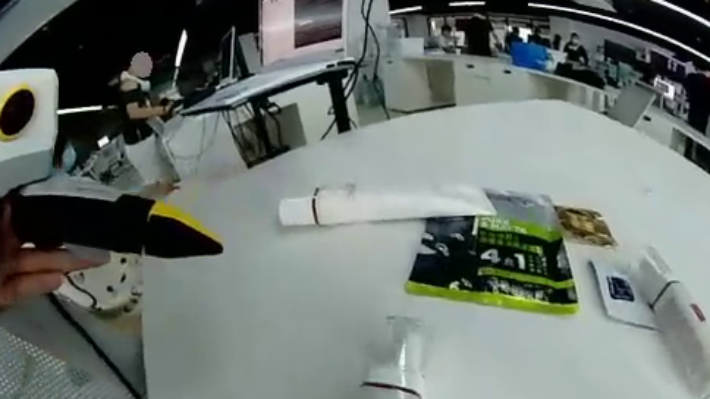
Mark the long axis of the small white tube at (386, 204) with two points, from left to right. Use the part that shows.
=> (279, 215) and (494, 203)
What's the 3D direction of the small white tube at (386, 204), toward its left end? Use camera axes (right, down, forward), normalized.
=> (-1.00, 0.08, 0.05)
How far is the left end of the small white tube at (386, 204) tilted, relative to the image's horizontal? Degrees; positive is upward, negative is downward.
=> -3
